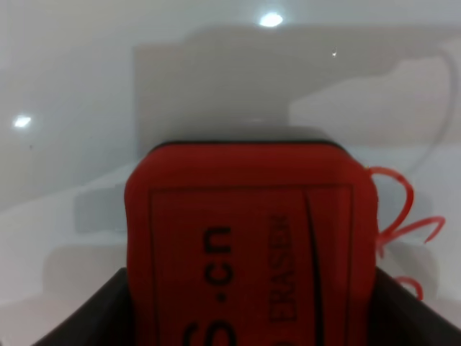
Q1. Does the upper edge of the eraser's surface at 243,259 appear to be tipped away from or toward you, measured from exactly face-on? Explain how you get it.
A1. Normal (right, down, forward): (0.05, 0.08, -1.00)
Result: Toward

